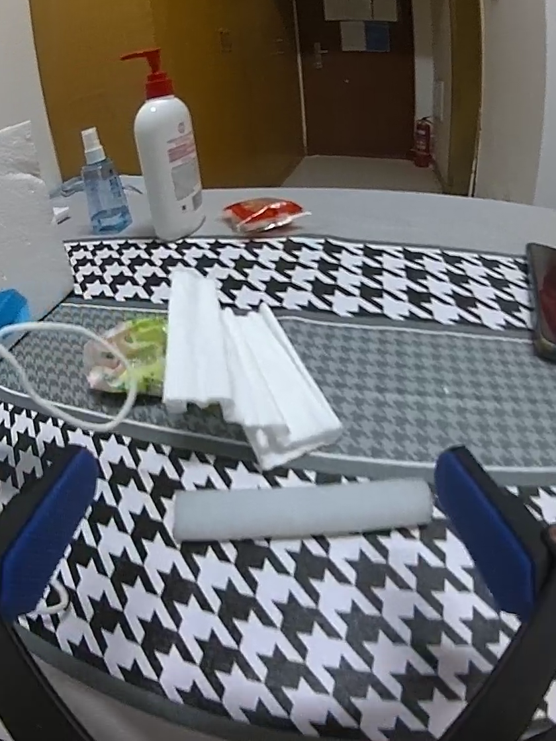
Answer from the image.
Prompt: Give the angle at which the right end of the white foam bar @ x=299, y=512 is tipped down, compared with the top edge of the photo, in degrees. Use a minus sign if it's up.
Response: -4

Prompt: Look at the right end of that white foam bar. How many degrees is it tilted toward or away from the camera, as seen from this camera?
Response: 0 degrees.

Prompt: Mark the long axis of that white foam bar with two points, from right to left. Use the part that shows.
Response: x=431, y=496 and x=166, y=515

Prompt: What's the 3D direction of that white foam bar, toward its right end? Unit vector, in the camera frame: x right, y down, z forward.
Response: [1.00, -0.07, -0.02]

